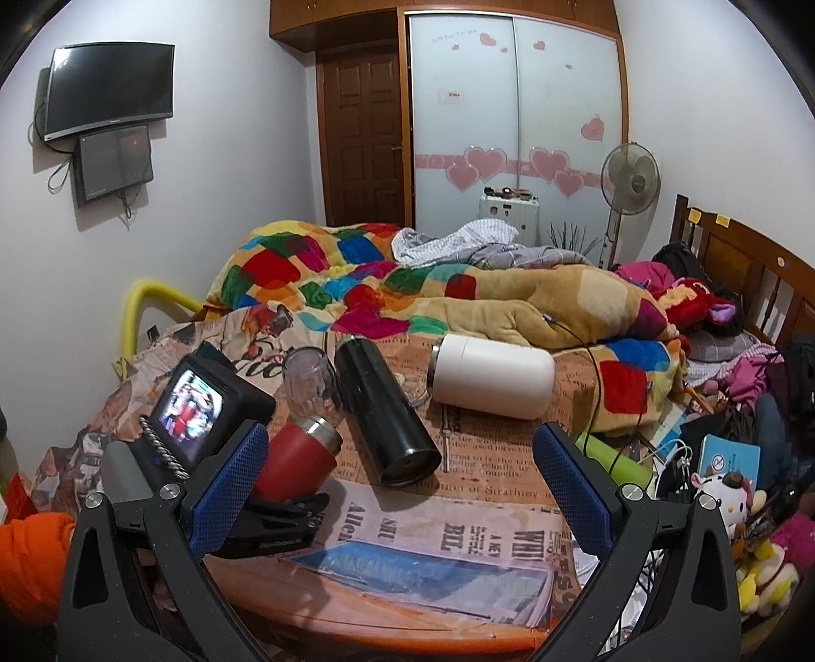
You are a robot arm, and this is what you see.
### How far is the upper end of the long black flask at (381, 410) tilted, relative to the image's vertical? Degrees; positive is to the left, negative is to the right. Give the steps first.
Ends: upper (347, 337); lower (417, 482)
Result: 26

